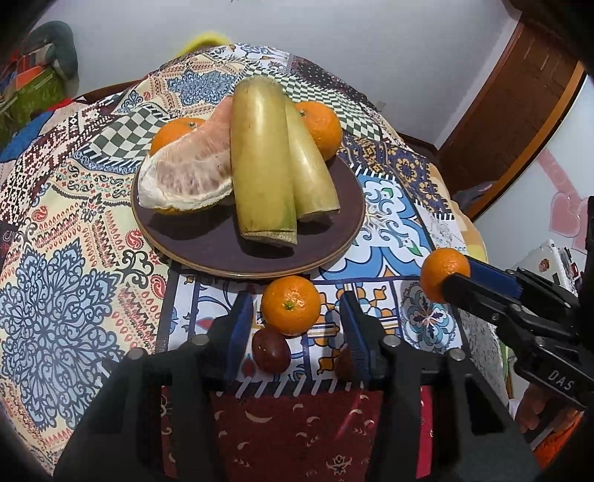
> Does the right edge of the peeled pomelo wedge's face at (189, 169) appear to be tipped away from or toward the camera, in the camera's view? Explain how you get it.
Normal (right, down, forward): [0.71, -0.06, -0.70]
Result: away from the camera
